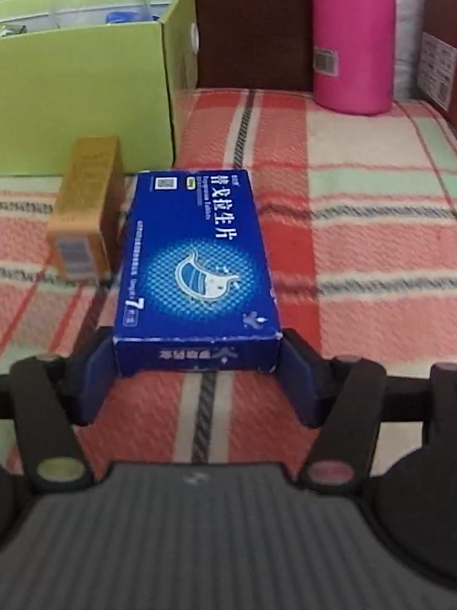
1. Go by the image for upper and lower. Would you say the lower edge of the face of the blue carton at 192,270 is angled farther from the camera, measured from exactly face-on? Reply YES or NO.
NO
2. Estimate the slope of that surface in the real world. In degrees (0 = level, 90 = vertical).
3°
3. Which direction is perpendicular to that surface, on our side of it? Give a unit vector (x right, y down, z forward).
x=0.03, y=-0.69, z=-0.72
